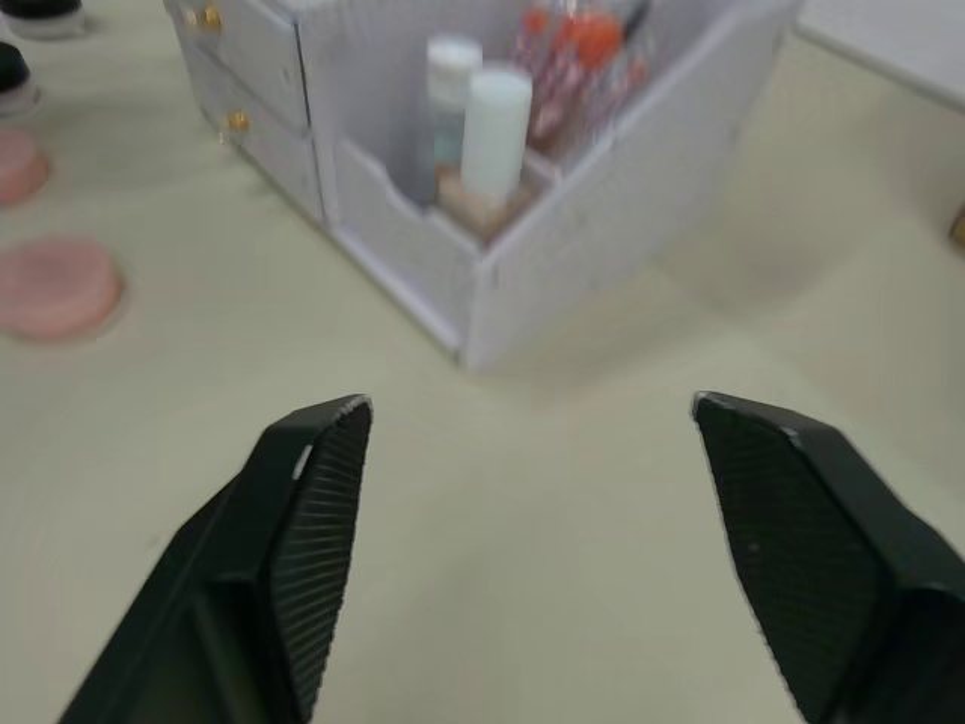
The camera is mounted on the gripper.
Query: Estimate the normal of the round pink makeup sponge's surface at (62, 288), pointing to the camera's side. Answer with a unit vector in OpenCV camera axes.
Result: x=0.17, y=-0.57, z=-0.80
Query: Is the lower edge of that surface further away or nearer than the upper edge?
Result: nearer
